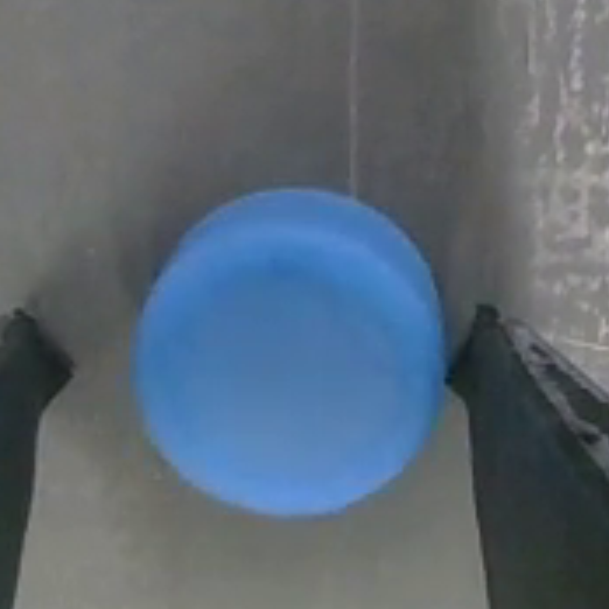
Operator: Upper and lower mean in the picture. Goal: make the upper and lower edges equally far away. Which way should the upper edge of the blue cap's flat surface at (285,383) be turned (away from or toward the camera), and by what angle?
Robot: Turn it 24 degrees away from the camera.
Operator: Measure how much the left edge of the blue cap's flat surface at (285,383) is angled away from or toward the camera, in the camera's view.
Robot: 2 degrees away from the camera.
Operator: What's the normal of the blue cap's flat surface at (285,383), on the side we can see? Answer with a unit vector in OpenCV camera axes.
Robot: [-0.02, 0.35, -0.94]
